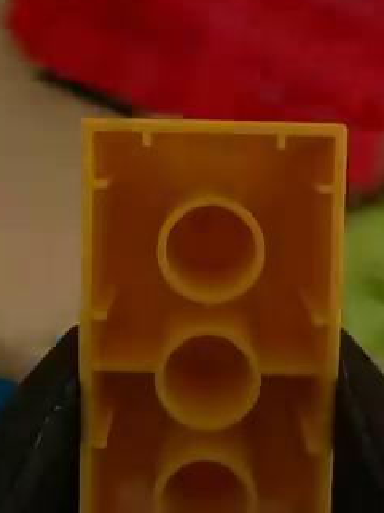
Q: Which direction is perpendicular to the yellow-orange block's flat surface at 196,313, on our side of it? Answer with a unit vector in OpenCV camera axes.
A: x=0.01, y=0.16, z=-0.99
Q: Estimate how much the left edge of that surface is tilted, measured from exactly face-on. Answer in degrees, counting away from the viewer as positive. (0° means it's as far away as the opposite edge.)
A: -1
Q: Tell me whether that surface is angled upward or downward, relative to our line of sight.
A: down
